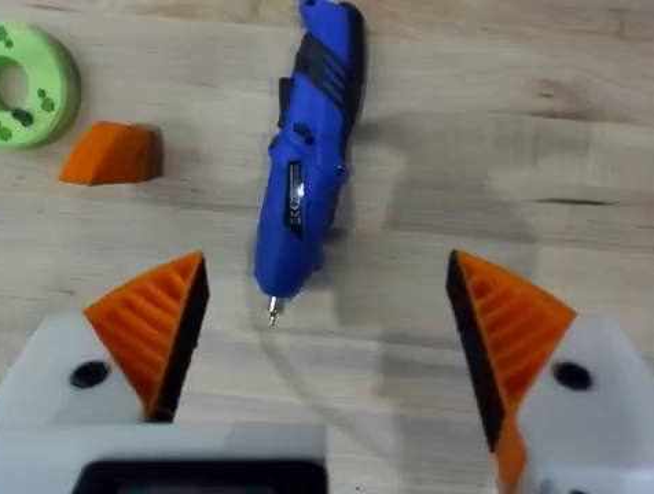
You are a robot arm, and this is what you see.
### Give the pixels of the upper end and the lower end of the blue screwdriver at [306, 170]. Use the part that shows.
[342, 1] and [273, 324]

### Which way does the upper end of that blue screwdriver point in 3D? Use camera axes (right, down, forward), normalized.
[0.21, -0.97, -0.10]

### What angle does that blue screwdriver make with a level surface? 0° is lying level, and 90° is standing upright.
3°.

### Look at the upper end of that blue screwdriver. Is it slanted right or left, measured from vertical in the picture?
Right.

